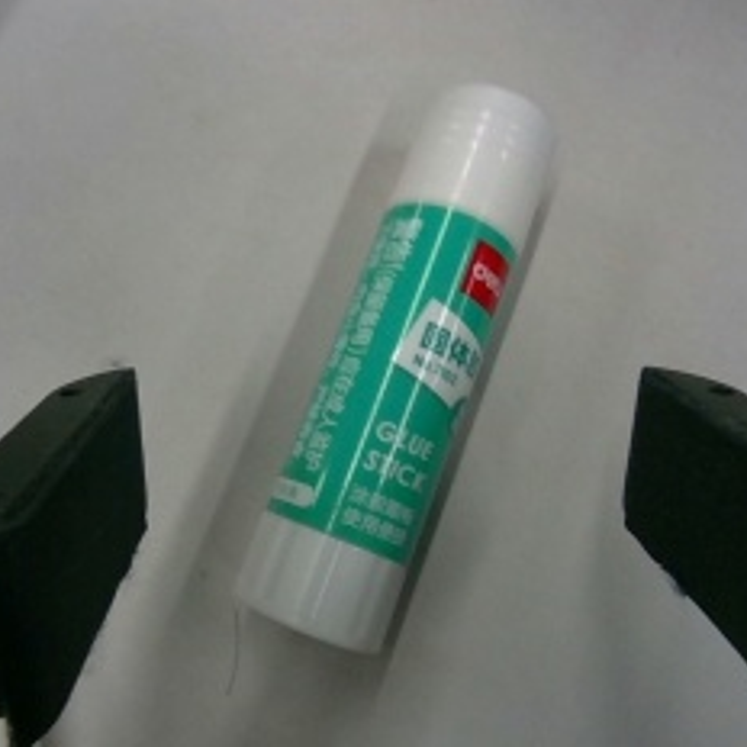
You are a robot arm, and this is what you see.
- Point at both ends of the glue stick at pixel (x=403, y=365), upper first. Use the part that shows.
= (x=508, y=92) and (x=300, y=630)
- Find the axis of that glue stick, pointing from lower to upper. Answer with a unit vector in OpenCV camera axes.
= (0.36, -0.90, 0.24)
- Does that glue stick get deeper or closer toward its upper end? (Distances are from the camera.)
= deeper
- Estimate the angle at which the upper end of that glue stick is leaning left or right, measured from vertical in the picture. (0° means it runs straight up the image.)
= 21 degrees right
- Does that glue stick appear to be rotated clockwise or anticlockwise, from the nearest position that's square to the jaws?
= clockwise
